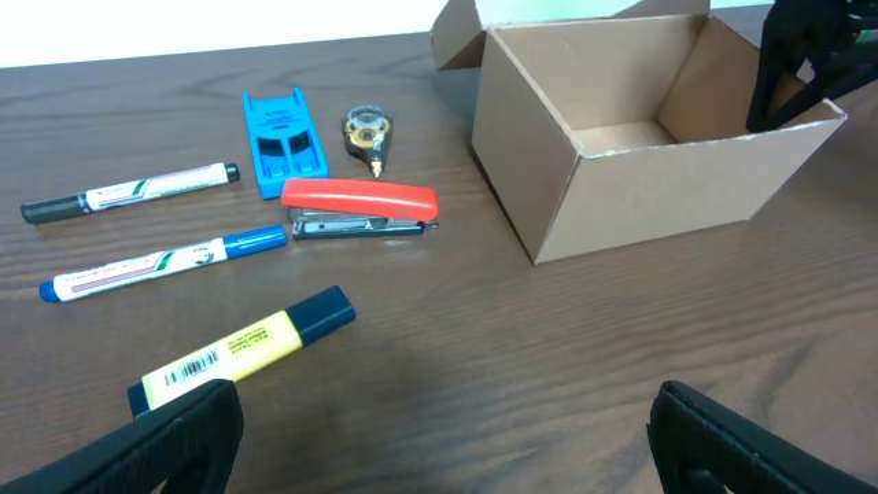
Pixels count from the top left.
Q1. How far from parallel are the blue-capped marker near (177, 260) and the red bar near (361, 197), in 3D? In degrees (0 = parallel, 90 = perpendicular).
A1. 21°

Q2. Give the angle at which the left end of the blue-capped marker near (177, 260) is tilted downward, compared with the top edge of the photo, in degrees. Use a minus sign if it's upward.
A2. 14

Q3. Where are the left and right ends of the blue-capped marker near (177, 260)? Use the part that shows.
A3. (40, 293) and (285, 234)

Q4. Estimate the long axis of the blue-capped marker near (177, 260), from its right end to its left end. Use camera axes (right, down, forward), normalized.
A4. x=-0.91, y=0.26, z=-0.32

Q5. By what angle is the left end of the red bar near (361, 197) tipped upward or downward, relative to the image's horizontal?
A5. 5° up

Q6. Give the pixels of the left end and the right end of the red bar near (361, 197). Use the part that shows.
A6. (281, 190) and (437, 204)

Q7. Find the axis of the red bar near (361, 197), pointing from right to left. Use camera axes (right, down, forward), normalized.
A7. x=-0.98, y=-0.07, z=-0.18

